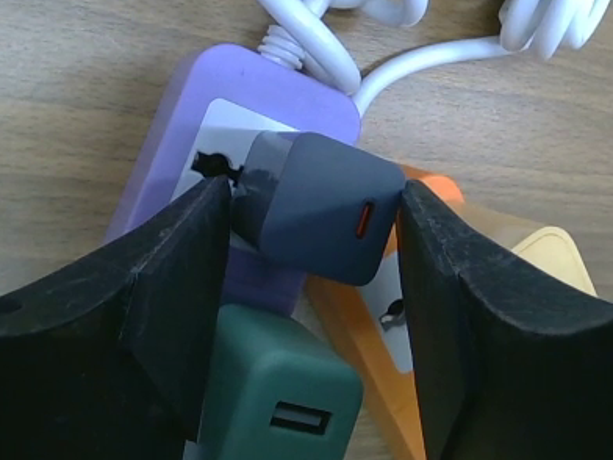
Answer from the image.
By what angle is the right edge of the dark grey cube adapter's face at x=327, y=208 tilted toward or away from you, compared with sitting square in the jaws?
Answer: 21 degrees away.
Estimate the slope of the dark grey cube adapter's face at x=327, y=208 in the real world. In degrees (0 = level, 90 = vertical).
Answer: 3 degrees.
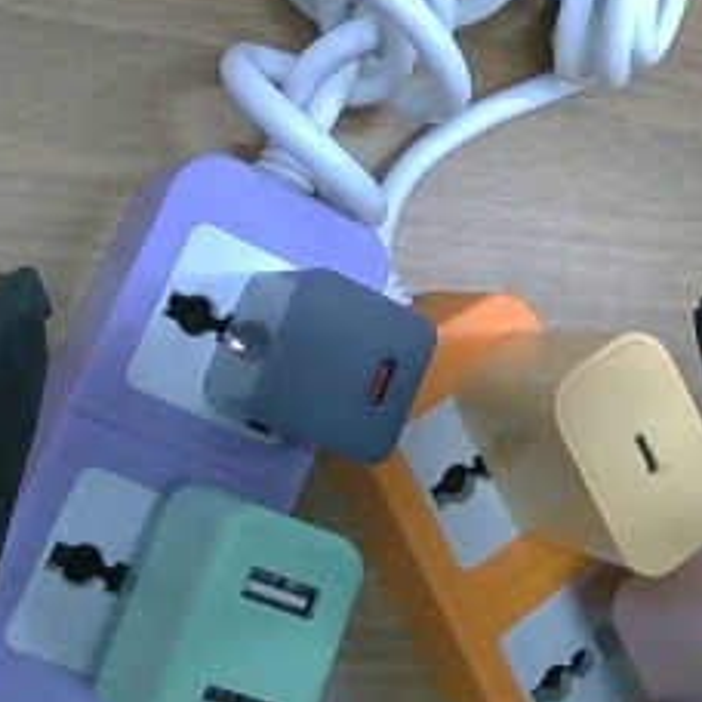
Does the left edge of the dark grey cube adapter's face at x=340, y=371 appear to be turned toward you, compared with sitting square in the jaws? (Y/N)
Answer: Y
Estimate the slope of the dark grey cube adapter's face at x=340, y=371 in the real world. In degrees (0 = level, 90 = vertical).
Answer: 17 degrees.
